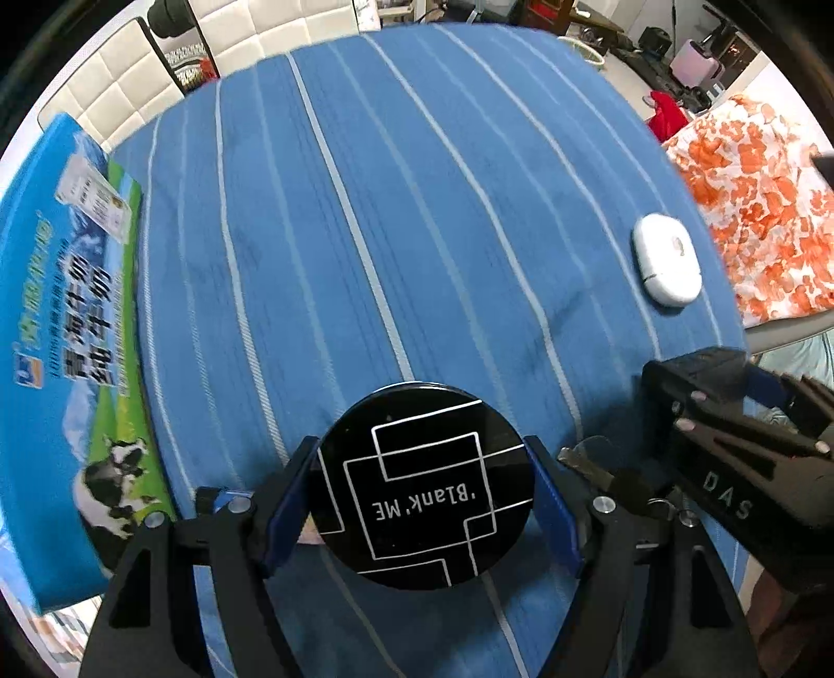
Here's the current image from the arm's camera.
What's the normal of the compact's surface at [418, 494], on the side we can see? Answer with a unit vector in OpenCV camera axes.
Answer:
[0.03, -0.14, -0.99]
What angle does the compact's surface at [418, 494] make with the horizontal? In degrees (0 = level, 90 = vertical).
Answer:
2 degrees
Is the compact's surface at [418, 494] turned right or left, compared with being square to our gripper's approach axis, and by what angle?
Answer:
1 degree right
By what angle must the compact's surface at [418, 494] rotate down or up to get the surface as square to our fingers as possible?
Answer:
turn it 21 degrees down
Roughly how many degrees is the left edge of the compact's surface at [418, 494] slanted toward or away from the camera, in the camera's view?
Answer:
2 degrees toward the camera
